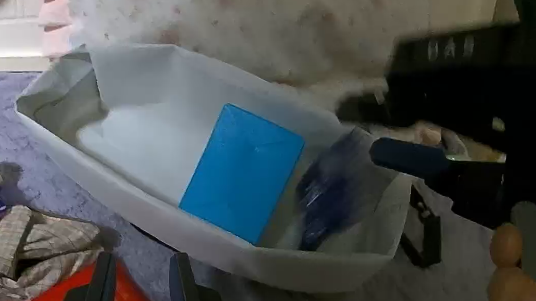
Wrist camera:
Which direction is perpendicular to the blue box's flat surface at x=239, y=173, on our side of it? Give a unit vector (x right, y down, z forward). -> (-0.04, -0.10, -0.99)
